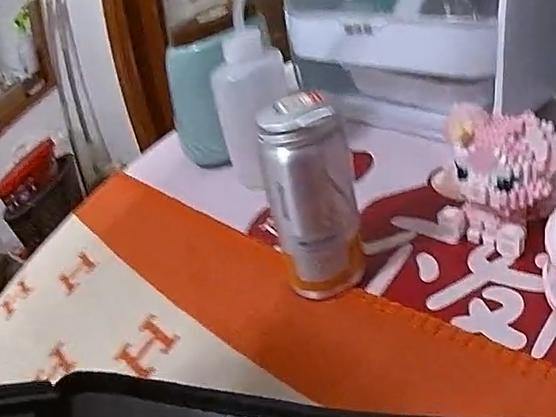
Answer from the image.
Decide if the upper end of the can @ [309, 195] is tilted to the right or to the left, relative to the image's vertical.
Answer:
to the left
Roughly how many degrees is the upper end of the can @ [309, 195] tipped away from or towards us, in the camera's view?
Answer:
25 degrees towards us
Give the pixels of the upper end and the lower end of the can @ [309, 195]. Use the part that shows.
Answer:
[293, 93] and [334, 296]
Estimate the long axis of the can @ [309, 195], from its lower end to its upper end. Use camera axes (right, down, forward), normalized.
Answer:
(-0.26, -0.87, -0.41)
